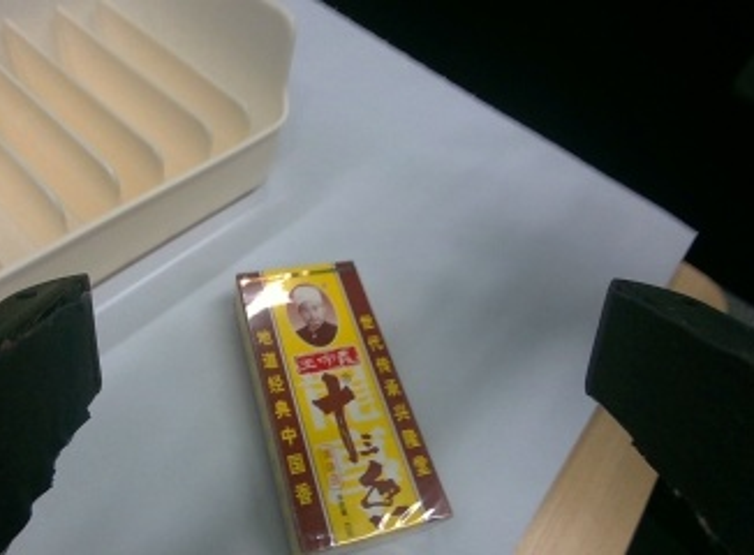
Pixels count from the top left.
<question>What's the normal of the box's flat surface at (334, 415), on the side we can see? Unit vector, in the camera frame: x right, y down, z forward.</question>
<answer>x=0.28, y=-0.58, z=-0.77</answer>
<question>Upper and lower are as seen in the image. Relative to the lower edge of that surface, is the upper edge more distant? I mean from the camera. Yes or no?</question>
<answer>Yes.</answer>
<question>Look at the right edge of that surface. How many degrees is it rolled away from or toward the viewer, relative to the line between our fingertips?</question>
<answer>9° away from the viewer.</answer>
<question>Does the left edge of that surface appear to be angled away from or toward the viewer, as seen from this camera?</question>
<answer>Toward the viewer.</answer>
